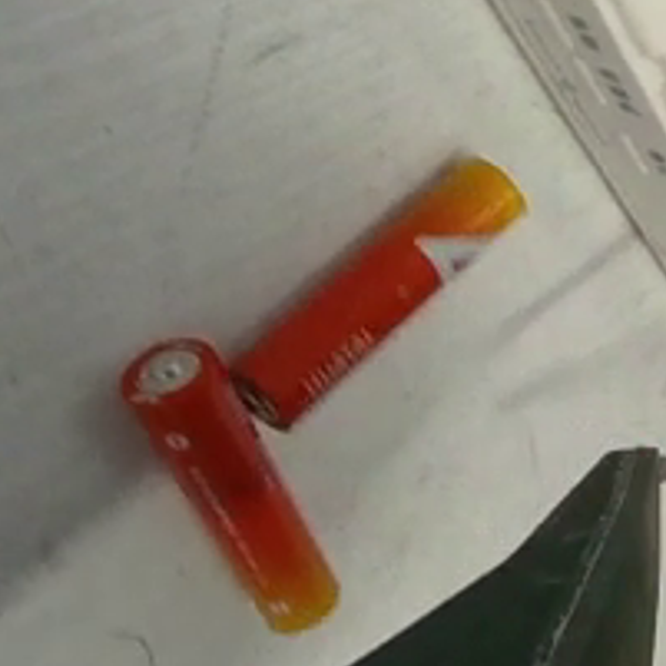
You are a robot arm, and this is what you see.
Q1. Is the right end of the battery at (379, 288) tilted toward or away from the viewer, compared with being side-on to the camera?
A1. away

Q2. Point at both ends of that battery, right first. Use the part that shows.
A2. (506, 174) and (247, 406)

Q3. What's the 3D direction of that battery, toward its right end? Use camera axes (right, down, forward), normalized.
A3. x=0.69, y=-0.65, z=0.33

